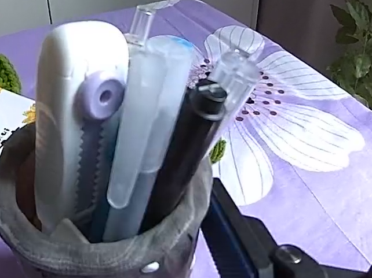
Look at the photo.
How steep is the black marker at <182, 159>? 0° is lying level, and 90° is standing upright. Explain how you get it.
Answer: Ends: upper <213, 81>; lower <148, 235>
Axis, lower to upper (right, down, forward): (0.29, -0.72, -0.63)
Up: (0.08, -0.74, -0.67)
Result: 78 degrees
